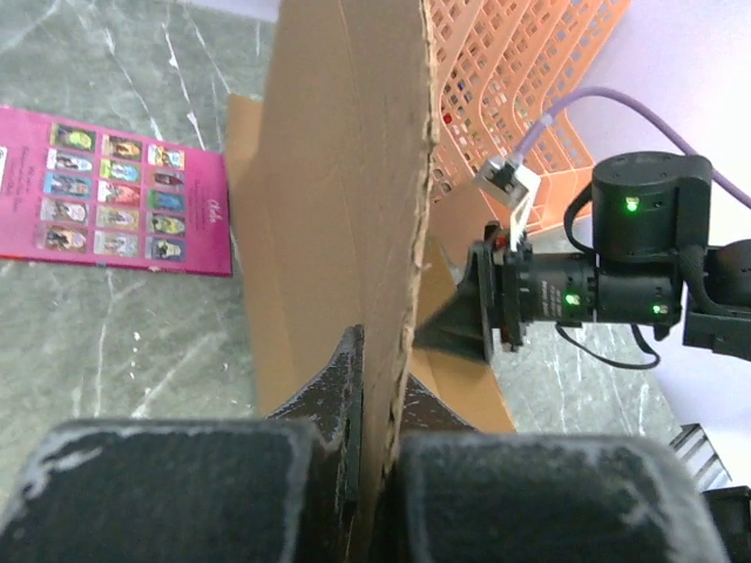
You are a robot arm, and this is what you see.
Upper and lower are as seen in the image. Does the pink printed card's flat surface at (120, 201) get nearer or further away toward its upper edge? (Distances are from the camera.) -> Further away
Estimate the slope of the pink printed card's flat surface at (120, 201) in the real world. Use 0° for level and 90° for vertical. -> 1 deg
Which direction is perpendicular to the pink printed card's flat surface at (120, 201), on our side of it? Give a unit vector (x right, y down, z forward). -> x=0.53, y=-0.40, z=-0.75
